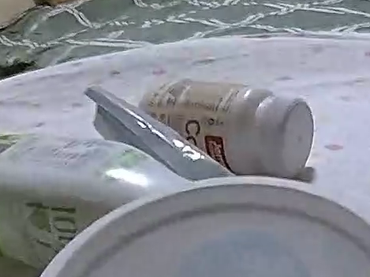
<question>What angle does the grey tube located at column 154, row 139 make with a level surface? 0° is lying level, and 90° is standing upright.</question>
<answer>11°</answer>
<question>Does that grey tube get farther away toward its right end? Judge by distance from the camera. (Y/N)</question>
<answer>N</answer>
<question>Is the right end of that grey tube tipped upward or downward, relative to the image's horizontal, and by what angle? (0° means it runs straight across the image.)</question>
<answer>31° downward</answer>
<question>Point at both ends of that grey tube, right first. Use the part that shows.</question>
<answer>column 225, row 183 and column 82, row 97</answer>
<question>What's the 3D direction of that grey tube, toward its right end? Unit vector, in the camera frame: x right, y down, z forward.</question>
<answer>[0.64, 0.38, -0.67]</answer>
